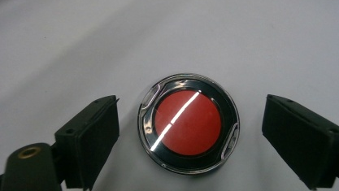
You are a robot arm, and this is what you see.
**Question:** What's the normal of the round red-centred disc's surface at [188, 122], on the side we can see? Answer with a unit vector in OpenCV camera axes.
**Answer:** (0.05, -0.37, -0.93)

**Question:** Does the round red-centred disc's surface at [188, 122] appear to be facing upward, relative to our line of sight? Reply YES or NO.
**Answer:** YES

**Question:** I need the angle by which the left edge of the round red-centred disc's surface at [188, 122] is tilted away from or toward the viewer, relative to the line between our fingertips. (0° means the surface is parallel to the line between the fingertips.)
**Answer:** Toward the viewer by 4 degrees

